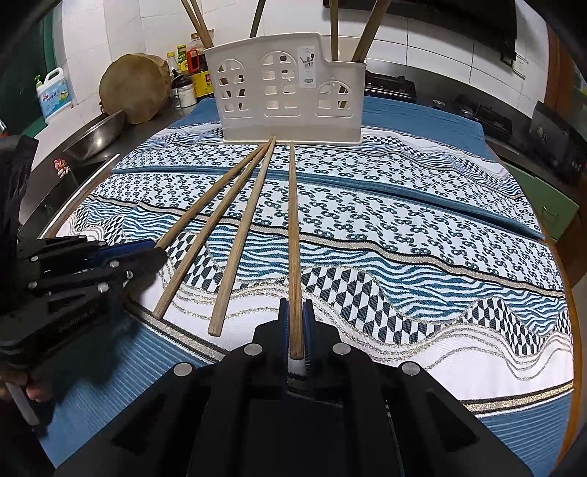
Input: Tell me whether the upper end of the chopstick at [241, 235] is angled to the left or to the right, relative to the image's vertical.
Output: to the right
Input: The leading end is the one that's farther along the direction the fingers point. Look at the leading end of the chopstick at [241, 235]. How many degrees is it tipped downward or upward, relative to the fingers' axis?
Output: upward by 39 degrees
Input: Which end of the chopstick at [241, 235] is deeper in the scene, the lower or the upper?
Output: the upper end
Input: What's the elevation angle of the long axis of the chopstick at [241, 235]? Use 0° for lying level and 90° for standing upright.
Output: 1 degree
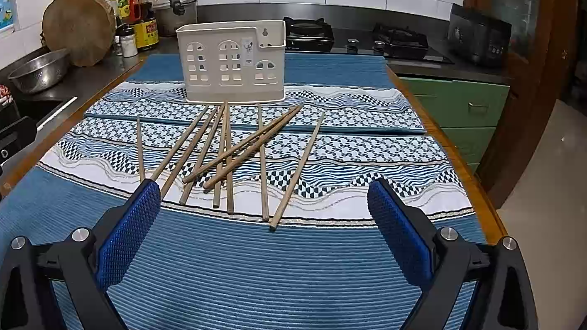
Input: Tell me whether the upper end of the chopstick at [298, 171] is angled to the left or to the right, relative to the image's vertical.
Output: to the right
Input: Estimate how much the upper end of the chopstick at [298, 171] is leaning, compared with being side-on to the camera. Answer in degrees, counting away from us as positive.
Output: 47
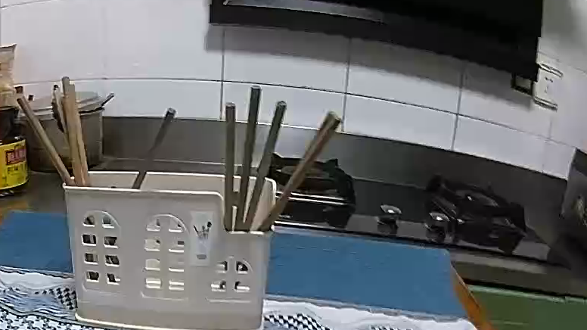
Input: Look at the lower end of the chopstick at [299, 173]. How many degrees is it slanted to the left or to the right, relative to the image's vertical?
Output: to the left by 32 degrees
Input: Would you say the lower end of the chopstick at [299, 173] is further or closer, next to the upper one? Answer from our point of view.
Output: further
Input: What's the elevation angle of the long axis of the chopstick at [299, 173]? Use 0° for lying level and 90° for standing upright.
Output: 60 degrees
